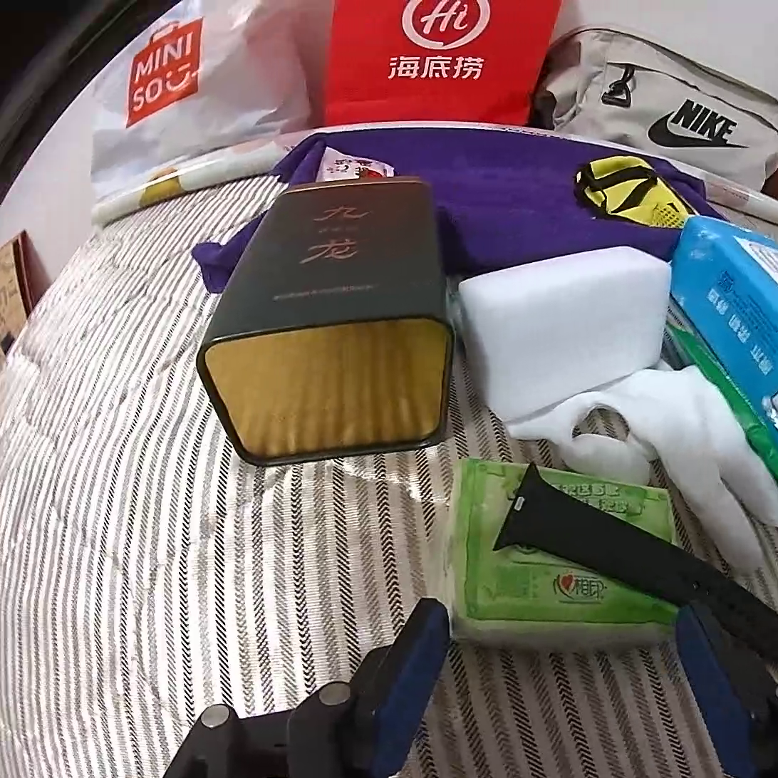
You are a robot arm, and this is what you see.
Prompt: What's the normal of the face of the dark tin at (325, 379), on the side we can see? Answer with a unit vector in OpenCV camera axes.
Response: x=0.04, y=0.72, z=-0.69

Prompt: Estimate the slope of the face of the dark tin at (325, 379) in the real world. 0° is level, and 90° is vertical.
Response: 89 degrees.

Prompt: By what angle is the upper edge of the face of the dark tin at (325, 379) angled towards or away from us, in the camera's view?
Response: Towards us by 45 degrees.

